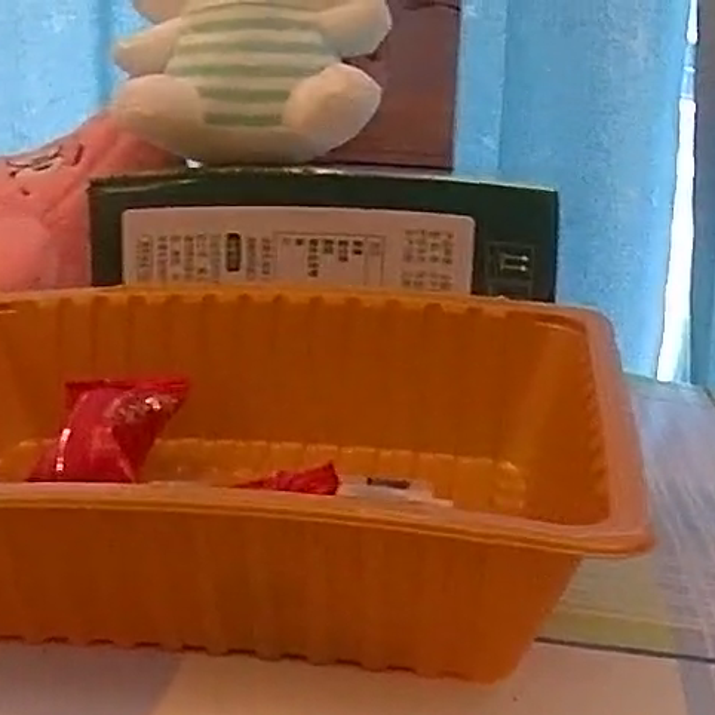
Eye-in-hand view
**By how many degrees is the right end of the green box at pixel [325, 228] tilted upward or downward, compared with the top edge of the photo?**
2 deg down.

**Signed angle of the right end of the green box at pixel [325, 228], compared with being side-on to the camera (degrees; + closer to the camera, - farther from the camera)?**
8

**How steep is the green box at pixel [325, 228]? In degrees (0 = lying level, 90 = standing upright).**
0 deg.

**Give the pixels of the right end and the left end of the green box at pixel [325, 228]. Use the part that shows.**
[559, 248] and [89, 231]

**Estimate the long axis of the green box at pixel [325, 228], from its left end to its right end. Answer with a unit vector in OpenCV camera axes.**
x=0.99, y=0.06, z=-0.09

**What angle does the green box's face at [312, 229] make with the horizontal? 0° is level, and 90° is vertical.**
86 deg.

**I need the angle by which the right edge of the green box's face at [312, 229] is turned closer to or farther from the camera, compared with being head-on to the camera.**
8 deg closer.

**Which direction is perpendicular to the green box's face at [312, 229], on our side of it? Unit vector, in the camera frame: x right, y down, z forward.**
x=-0.10, y=0.15, z=-0.98

